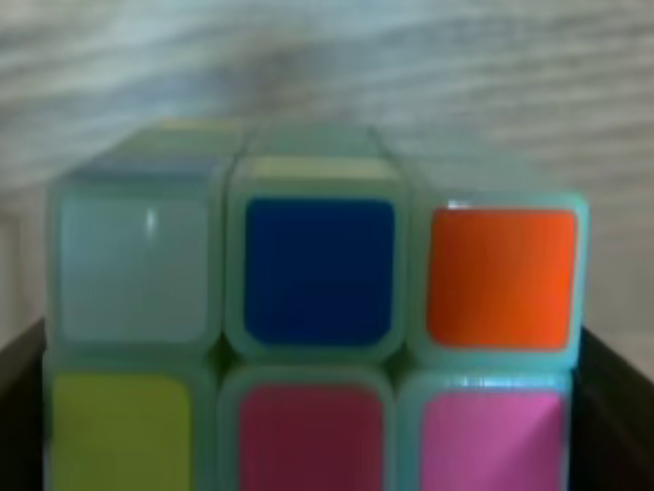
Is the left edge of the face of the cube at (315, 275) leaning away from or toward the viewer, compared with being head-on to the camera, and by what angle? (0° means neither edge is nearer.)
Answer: 3° toward the viewer
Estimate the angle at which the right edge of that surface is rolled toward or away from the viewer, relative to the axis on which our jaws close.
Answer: 2° away from the viewer
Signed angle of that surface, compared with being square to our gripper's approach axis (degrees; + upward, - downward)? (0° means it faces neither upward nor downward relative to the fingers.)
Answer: 22
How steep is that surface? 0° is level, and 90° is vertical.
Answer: 1°
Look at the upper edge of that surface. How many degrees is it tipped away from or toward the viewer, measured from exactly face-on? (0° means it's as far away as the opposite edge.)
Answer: 17° toward the viewer
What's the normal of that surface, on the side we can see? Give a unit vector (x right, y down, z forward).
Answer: (0.06, 0.26, -0.96)
